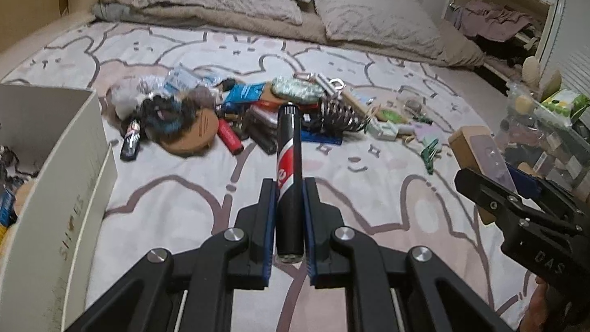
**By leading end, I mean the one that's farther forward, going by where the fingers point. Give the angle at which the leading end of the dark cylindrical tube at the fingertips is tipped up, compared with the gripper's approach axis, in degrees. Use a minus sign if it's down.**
39

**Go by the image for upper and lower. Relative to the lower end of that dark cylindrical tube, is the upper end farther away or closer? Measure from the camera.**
farther away

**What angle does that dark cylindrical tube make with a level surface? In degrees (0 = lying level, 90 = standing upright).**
20°

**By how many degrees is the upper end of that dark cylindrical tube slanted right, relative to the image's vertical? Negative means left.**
0

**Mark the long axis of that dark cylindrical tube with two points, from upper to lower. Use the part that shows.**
column 288, row 103 and column 290, row 262

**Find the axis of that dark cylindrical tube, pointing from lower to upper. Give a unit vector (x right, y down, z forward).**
x=-0.02, y=-0.90, z=0.44

